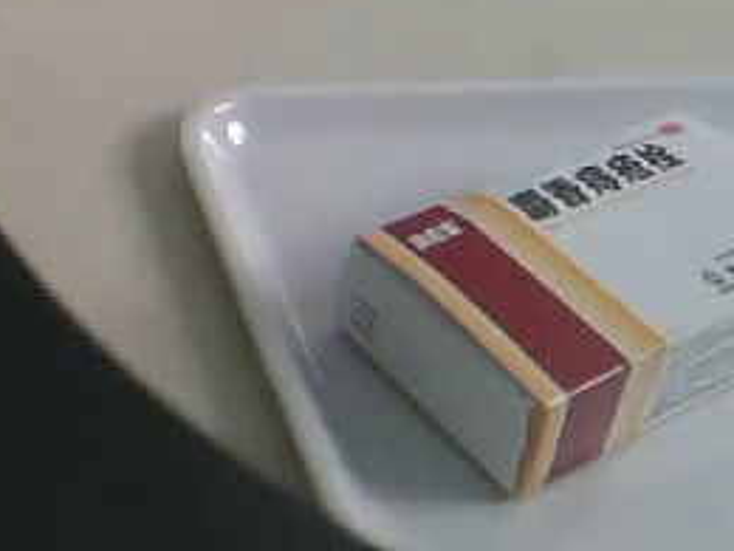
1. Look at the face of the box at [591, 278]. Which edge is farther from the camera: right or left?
Right.
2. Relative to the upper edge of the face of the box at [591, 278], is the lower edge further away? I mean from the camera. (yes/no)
No.
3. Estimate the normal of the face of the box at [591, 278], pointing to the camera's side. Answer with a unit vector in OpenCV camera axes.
x=0.21, y=-0.73, z=-0.66
